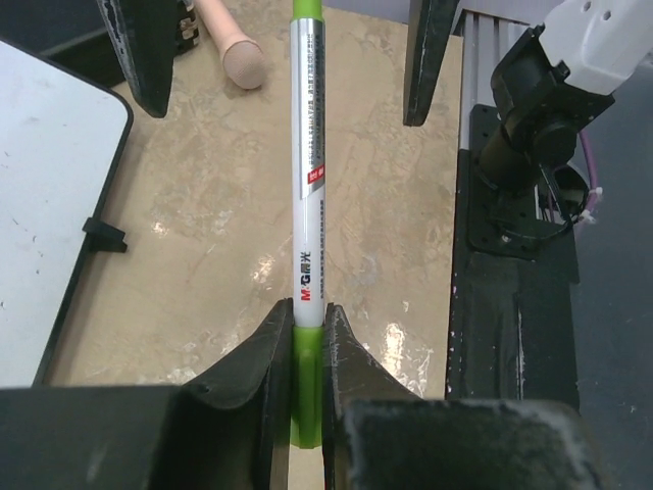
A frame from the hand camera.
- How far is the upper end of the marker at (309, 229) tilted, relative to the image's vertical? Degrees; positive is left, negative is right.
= 0
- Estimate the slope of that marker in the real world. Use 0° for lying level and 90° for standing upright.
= 31°
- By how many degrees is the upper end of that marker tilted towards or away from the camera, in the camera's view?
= 1° towards
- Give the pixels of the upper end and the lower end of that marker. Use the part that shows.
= (309, 0) and (309, 447)
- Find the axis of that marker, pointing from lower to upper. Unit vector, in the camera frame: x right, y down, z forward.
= x=0.00, y=-1.00, z=-0.06
